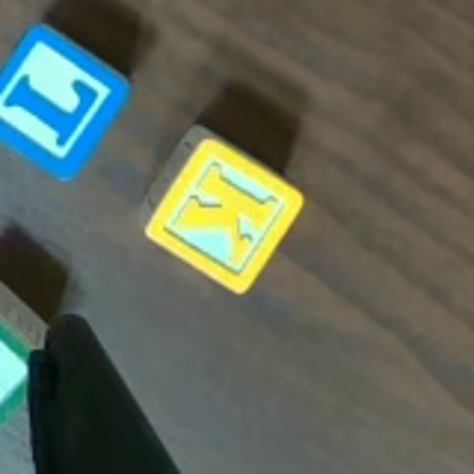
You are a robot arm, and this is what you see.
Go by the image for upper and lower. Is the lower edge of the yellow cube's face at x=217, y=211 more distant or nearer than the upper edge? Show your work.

Normal (right, down, forward): [0.14, 0.23, -0.96]
Result: more distant

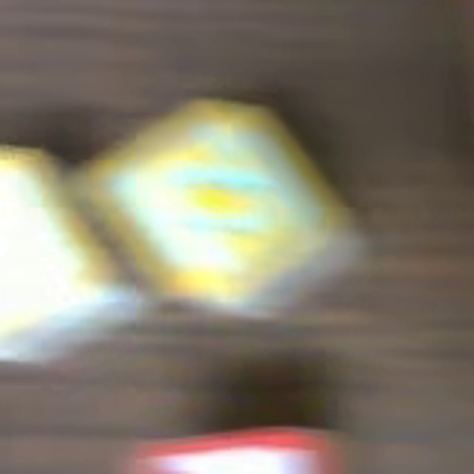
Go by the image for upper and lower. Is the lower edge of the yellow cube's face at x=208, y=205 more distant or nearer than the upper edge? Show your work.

Normal (right, down, forward): [-0.23, -0.14, -0.96]
Result: nearer

